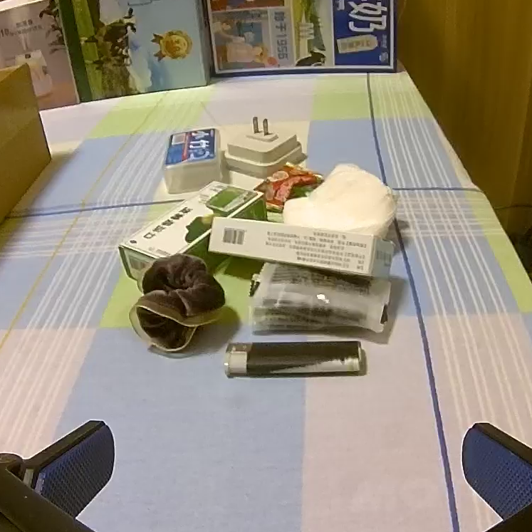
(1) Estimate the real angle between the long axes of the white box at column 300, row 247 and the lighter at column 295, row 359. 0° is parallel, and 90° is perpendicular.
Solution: 26 degrees
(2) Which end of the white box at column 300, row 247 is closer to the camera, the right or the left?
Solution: the right end
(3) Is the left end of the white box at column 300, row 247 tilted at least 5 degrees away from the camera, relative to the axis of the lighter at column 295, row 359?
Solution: yes
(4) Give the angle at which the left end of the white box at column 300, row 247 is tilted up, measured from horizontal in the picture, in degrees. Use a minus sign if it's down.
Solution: 9
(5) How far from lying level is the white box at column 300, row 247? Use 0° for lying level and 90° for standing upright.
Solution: 6 degrees
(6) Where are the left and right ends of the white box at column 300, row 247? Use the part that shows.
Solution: column 208, row 233 and column 392, row 263
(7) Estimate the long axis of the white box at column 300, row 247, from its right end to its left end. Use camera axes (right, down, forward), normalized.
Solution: [-0.85, -0.15, 0.51]
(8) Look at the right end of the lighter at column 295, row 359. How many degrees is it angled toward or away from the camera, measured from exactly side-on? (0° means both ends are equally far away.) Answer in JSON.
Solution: {"direction": "toward", "degrees": 4}
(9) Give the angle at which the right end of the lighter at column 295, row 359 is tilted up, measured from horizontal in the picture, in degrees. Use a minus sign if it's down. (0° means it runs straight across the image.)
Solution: 1
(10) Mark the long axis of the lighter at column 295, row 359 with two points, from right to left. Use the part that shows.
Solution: column 366, row 358 and column 223, row 360
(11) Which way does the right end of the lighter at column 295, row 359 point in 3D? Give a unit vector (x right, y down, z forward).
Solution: [0.99, -0.03, -0.13]
